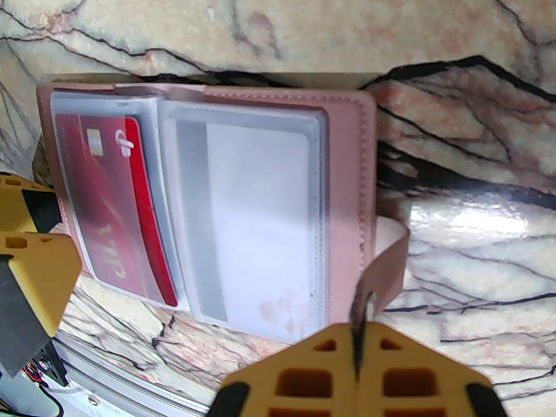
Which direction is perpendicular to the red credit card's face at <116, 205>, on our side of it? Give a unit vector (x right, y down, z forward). x=-0.36, y=0.44, z=-0.82
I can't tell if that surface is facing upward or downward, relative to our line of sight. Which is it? down
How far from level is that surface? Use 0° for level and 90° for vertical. 3°
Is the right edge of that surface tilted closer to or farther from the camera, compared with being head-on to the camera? closer
